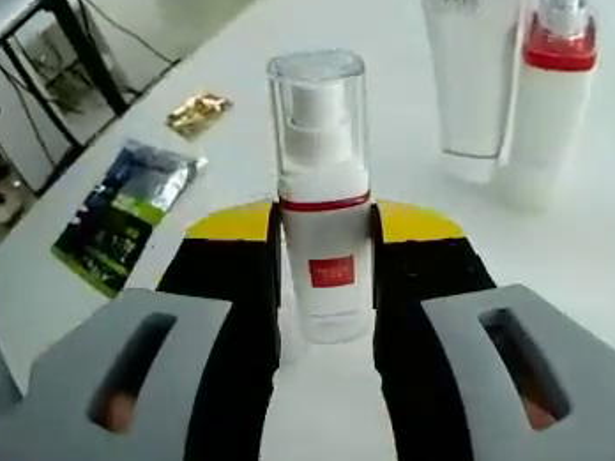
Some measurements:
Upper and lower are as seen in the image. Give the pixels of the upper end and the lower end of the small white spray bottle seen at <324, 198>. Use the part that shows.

<309, 53> and <341, 341>

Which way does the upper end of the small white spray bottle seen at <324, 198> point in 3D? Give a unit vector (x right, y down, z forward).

(-0.11, -0.78, -0.62)

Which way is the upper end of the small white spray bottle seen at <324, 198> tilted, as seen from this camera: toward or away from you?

toward me

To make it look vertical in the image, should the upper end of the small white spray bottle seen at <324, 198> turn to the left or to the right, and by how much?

turn it 6° to the right

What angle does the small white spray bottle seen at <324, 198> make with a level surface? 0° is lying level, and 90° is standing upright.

67°

